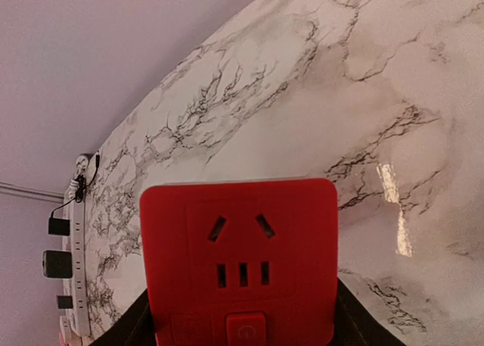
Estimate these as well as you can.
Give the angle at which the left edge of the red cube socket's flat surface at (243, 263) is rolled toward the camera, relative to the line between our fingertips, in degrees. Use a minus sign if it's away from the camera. 2
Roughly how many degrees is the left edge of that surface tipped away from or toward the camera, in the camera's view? 4° toward
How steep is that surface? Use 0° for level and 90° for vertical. 47°
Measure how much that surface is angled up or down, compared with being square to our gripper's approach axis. 30° up
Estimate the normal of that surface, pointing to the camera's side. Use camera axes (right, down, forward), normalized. [0.06, -0.04, -1.00]
